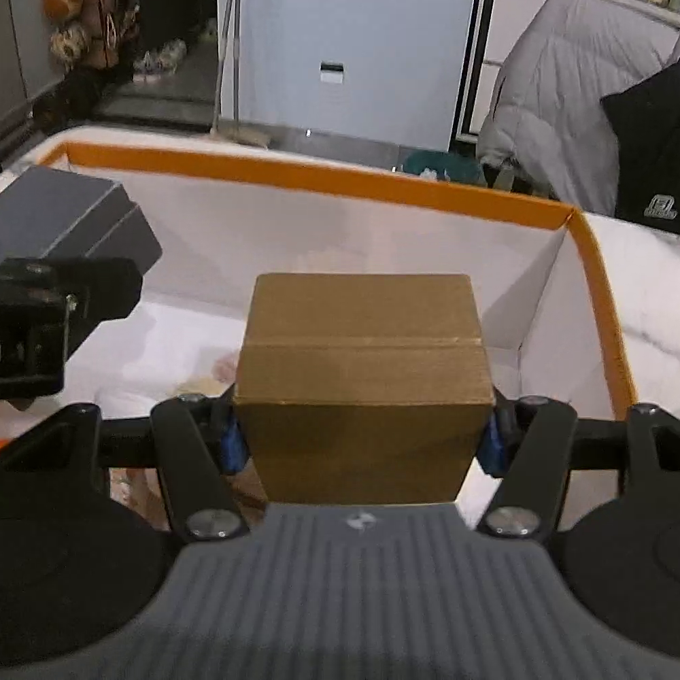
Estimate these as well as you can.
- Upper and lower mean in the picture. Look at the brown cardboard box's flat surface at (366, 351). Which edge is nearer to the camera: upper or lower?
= lower
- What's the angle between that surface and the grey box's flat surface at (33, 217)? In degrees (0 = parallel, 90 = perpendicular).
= 10°
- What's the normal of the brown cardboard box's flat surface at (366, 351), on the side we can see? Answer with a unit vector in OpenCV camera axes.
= [-0.02, -0.61, -0.80]
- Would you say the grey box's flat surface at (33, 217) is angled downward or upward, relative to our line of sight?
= up
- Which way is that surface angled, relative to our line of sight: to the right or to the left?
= left
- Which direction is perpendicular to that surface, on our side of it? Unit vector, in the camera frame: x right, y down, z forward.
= [-0.20, -0.58, -0.79]
